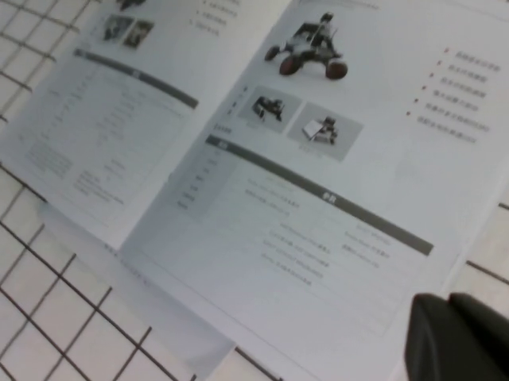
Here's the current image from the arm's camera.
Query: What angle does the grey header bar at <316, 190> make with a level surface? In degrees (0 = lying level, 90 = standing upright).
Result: 2 degrees
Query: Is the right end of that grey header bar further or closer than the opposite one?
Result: Closer
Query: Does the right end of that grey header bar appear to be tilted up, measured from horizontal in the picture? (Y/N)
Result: N
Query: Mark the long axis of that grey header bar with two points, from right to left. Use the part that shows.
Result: <431, 250> and <209, 134>
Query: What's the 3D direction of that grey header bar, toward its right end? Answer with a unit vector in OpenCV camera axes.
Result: [0.77, 0.44, -0.46]
